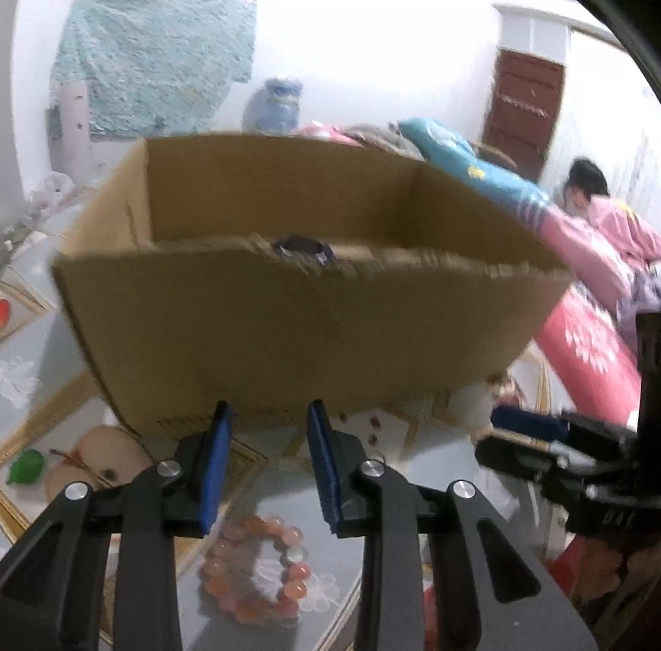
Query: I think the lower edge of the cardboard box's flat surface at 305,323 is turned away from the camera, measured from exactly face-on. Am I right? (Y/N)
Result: Y
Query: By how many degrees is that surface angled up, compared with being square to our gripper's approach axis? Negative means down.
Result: -34
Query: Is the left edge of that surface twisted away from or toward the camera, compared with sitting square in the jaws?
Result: toward the camera
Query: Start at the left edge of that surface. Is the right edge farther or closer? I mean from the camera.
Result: farther
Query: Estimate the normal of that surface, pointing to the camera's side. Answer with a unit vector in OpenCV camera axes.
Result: x=0.32, y=0.72, z=-0.61
